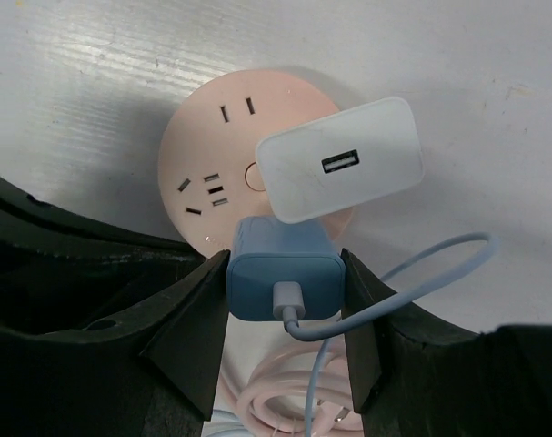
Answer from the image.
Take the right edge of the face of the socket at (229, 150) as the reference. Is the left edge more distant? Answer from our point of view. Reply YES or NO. YES
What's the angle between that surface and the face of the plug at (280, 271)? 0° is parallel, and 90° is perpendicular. 7 degrees
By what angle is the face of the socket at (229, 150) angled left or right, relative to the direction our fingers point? 0 degrees
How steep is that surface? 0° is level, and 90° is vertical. 2 degrees
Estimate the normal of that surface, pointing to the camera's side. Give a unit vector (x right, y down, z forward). [-0.08, 0.21, -0.97]
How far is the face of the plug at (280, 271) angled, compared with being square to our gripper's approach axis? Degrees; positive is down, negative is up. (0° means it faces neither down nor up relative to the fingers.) -38
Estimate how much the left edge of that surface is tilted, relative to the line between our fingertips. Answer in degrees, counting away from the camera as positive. -6
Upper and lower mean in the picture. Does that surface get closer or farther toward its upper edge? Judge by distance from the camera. closer
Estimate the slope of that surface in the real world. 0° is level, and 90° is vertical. 5 degrees
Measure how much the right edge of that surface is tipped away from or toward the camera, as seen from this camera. 3 degrees away
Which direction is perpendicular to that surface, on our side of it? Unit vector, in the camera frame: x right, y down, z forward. [0.04, 0.22, -0.97]
